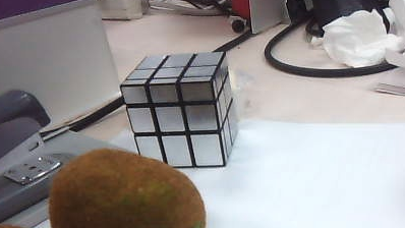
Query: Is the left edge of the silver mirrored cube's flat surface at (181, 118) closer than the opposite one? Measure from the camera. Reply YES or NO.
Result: NO
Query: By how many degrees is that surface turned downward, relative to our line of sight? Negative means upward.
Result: 24
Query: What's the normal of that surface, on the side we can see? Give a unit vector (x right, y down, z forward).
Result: [-0.19, 0.39, -0.90]
